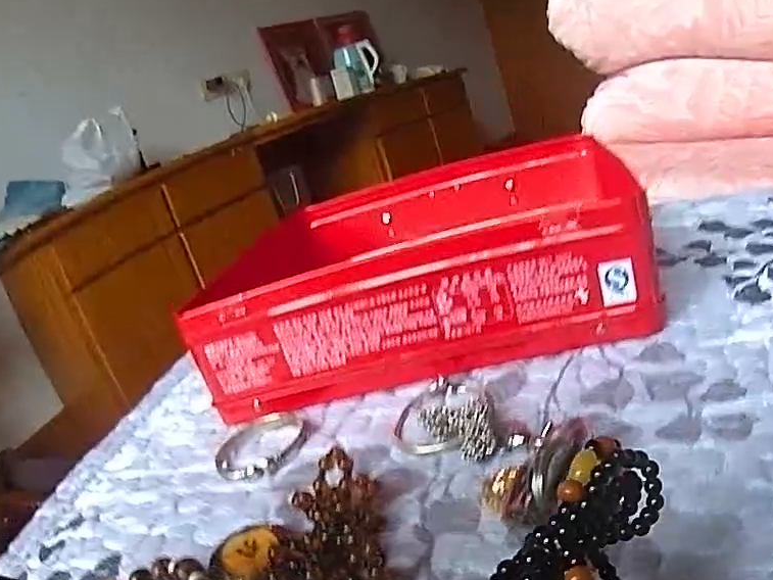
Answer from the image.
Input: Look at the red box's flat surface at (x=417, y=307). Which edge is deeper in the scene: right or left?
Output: Left.
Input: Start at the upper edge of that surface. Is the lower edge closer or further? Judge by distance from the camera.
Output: Further.
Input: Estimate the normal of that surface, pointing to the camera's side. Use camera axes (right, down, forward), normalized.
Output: [-0.18, 0.35, -0.92]
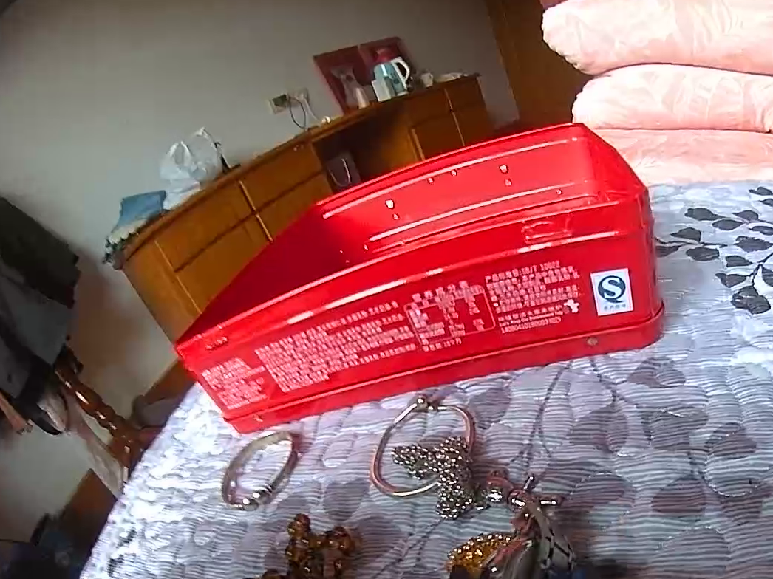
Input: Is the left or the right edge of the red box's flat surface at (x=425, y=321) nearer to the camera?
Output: Right.
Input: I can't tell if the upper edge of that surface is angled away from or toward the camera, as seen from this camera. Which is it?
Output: Toward.
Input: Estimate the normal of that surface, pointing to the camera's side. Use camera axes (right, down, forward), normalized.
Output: [-0.23, 0.47, -0.85]
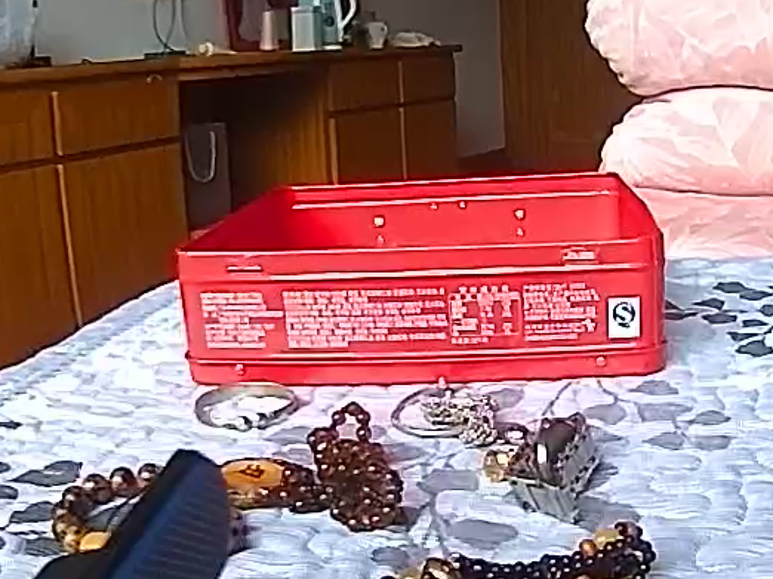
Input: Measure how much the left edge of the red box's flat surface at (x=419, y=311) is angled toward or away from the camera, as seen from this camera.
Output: Away by 7 degrees.
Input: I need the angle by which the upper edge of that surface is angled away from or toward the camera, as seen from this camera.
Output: Toward by 16 degrees.
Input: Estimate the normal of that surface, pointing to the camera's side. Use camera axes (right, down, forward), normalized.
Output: [-0.15, 0.25, -0.96]
